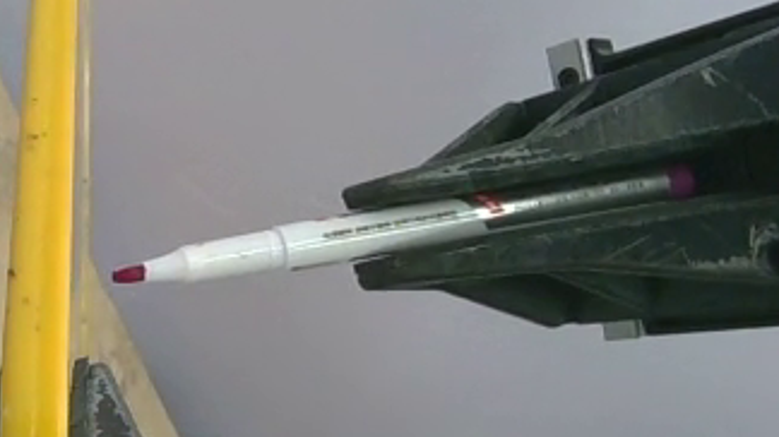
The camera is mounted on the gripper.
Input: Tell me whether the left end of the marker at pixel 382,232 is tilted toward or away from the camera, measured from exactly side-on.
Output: toward the camera
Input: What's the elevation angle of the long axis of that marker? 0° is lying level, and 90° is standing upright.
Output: 63 degrees
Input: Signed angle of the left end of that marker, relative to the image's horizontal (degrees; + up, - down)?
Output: -9
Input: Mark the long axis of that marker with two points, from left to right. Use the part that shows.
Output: 112,276 and 695,180
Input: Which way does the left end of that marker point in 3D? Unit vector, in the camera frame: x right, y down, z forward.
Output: (-0.94, 0.16, -0.30)
